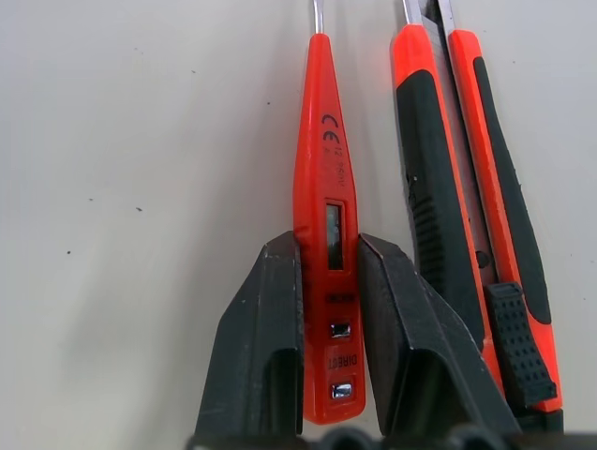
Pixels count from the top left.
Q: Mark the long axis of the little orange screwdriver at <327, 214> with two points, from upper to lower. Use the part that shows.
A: <315, 0> and <338, 423>
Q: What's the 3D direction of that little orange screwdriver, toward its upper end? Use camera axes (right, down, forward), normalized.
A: x=-0.04, y=-0.98, z=0.21
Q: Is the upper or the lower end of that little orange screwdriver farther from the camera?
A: upper
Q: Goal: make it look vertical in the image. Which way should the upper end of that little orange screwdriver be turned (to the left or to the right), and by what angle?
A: turn it 3 degrees right
